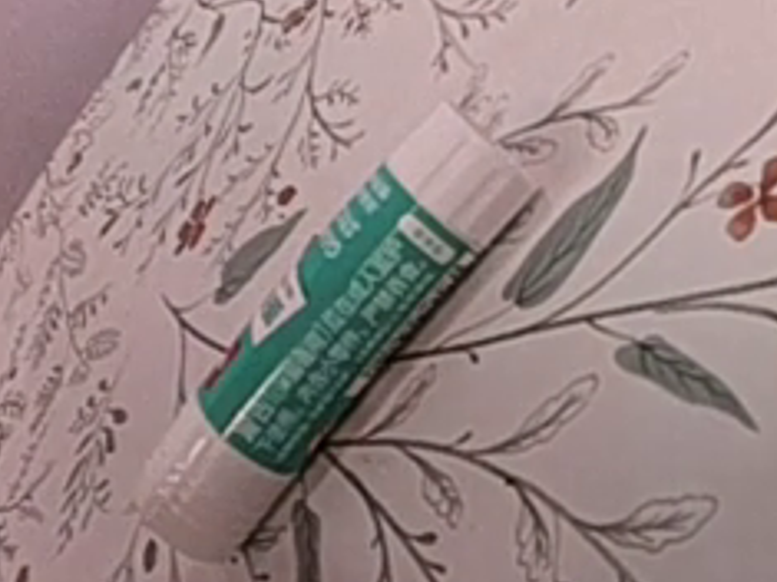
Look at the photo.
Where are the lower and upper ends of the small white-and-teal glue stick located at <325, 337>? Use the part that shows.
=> <168, 544> and <497, 143>
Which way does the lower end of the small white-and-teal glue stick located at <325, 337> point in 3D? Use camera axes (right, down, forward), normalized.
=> x=-0.65, y=0.73, z=0.19
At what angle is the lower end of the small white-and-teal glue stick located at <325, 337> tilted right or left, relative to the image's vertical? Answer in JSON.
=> {"direction": "left", "degrees": 39}
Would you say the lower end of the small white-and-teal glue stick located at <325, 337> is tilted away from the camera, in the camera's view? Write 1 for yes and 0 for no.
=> 1
